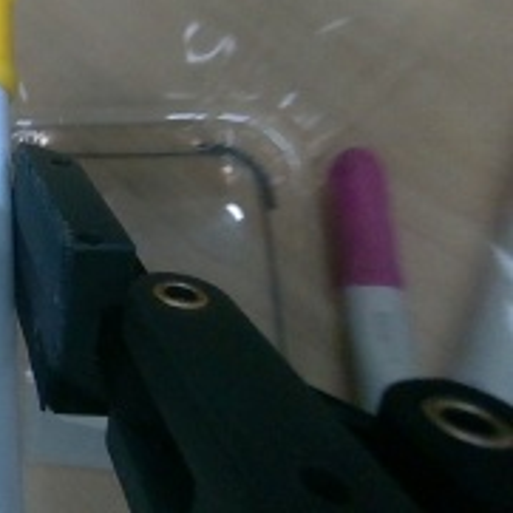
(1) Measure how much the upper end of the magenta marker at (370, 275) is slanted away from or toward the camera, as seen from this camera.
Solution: 10° away from the camera
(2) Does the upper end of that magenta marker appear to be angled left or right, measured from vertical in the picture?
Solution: left
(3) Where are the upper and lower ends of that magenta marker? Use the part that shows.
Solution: (352, 148) and (390, 411)
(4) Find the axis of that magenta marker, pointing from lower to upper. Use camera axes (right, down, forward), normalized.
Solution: (-0.05, -0.98, 0.20)
